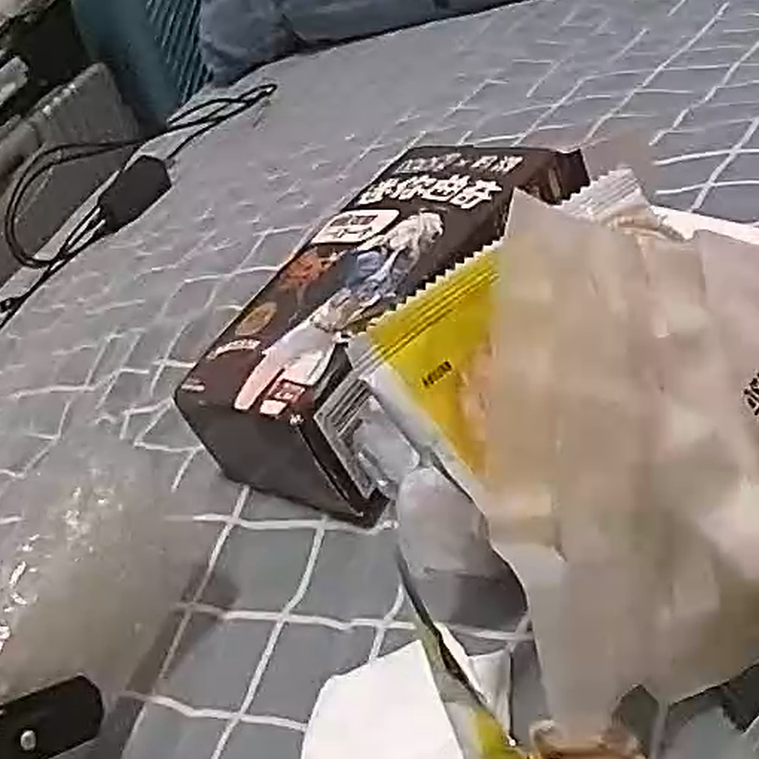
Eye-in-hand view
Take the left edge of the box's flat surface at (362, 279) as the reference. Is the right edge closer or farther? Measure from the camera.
Closer.
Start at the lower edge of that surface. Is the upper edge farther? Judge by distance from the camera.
Yep.
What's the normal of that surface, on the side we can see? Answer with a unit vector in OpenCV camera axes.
x=-0.42, y=-0.73, z=-0.54
